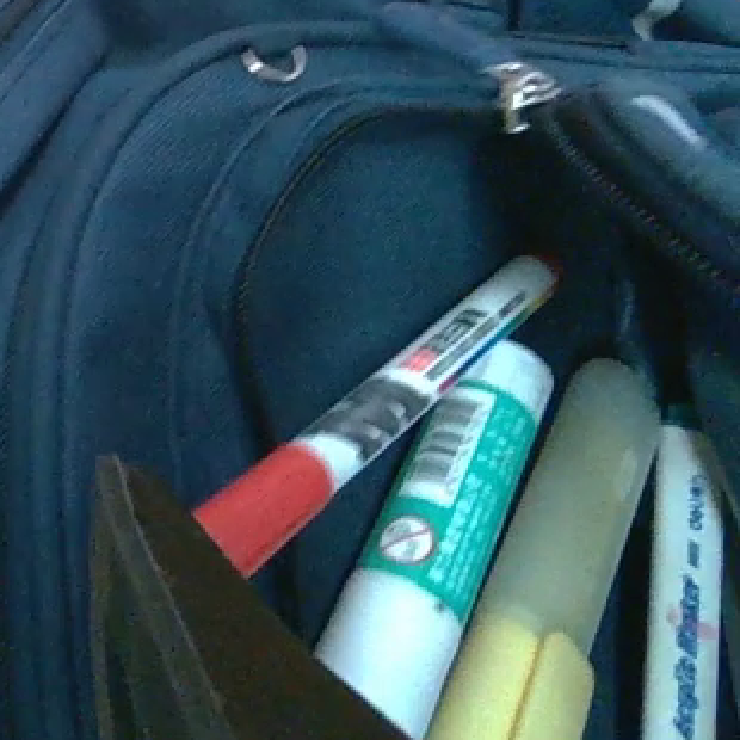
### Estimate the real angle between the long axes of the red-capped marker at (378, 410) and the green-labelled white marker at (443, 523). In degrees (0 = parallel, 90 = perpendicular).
24 deg

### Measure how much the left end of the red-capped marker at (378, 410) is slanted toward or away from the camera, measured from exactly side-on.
Toward by 51 deg

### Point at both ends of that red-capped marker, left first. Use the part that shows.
(221, 551) and (543, 261)

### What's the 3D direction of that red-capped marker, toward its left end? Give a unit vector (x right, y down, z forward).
(-0.49, 0.43, -0.76)

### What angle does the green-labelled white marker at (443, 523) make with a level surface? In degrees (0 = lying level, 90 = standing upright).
11 deg

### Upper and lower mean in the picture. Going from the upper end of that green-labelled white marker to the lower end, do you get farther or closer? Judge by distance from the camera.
Closer

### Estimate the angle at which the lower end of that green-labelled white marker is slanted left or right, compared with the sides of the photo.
Left by 22 deg

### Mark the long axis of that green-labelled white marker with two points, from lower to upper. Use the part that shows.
(366, 710) and (515, 343)

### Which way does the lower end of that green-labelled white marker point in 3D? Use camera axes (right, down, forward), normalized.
(-0.38, 0.76, -0.53)

